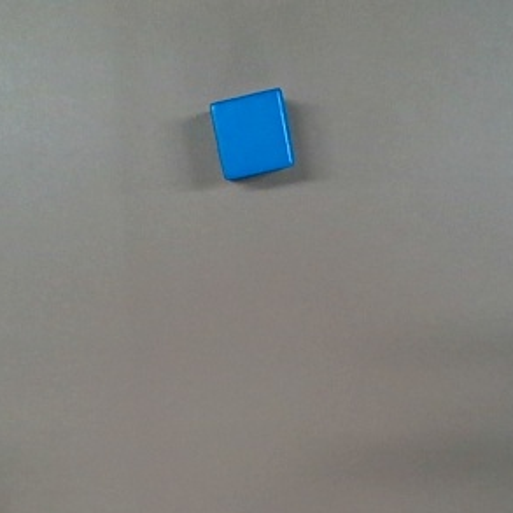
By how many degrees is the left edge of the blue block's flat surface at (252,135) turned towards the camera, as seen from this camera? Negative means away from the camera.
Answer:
0
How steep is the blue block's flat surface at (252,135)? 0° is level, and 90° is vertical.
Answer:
1 degree
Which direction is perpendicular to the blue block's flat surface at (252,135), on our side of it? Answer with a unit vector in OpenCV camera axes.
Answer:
x=0.01, y=0.09, z=-1.00
